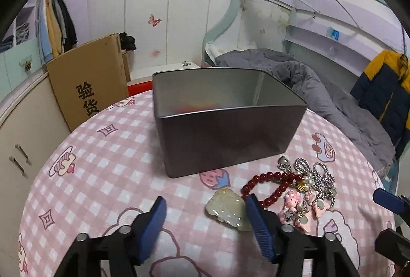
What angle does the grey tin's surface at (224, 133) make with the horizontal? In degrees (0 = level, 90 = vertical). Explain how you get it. Normal (right, down, forward): (0.29, 0.66, -0.70)
Up: (0.05, -0.74, -0.68)
Result: 90°
